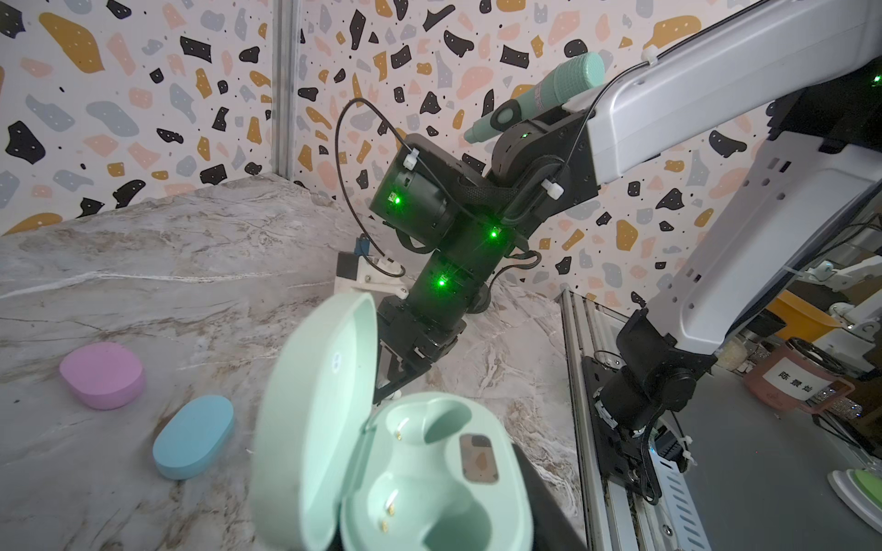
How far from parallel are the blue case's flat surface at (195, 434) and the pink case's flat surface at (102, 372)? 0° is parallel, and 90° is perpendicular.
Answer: 2 degrees
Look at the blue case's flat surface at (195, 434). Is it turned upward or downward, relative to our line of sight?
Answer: Upward
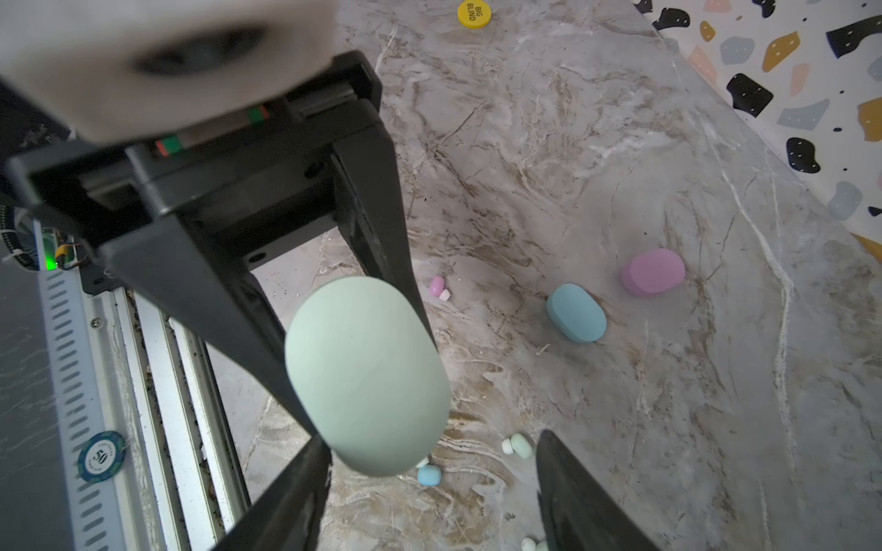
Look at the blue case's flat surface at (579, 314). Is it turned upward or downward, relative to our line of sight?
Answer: Upward
